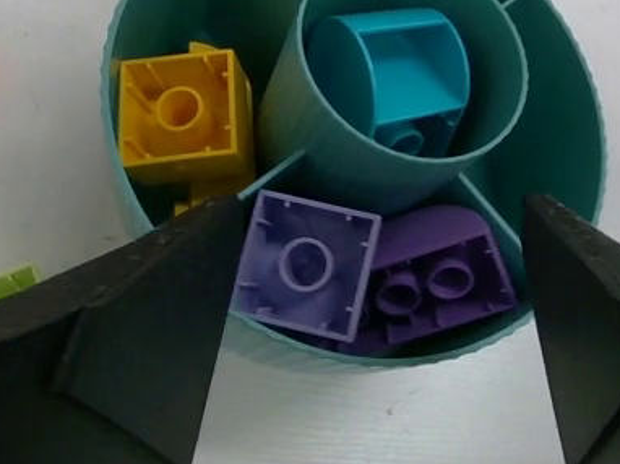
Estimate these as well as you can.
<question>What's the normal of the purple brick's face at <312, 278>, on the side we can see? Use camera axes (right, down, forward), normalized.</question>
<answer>x=0.13, y=-0.19, z=-0.97</answer>
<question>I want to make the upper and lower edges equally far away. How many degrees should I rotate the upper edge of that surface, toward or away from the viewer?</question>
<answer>turn it 7 deg toward the viewer</answer>
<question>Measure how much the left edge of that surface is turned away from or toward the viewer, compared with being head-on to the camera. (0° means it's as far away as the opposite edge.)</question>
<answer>8 deg toward the viewer</answer>
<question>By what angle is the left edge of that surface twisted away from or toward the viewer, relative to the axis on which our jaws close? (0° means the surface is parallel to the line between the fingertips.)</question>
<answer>15 deg toward the viewer</answer>
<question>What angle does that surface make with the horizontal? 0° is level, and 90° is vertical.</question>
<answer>7 deg</answer>
